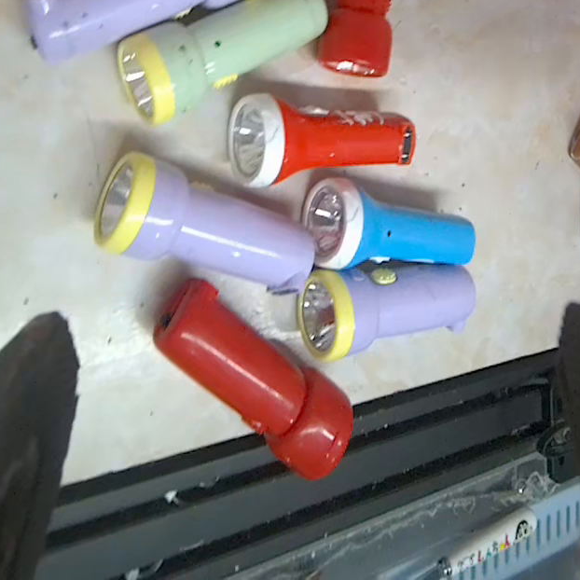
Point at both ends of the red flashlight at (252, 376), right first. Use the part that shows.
(343, 454) and (168, 304)
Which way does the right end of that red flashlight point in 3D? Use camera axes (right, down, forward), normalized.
(0.69, 0.55, 0.47)
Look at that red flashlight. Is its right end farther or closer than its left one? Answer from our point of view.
Farther
